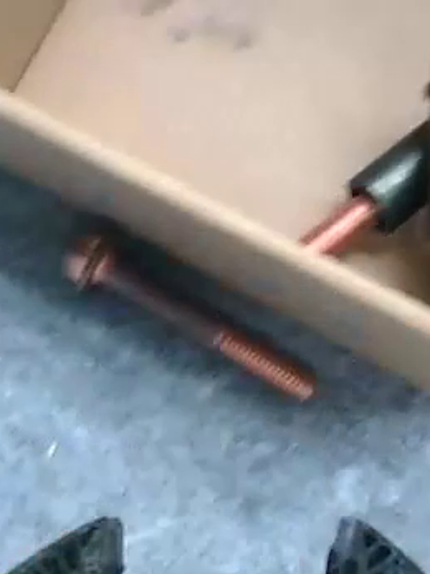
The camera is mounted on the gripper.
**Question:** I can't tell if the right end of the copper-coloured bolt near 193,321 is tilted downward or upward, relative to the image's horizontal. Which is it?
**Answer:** Down

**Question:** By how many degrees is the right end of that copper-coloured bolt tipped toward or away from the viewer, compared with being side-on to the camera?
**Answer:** Toward by 2 degrees

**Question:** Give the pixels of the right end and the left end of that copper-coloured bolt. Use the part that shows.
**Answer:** 314,391 and 71,249

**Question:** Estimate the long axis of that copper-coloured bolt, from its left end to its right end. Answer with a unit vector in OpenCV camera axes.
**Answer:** x=0.86, y=0.50, z=-0.04

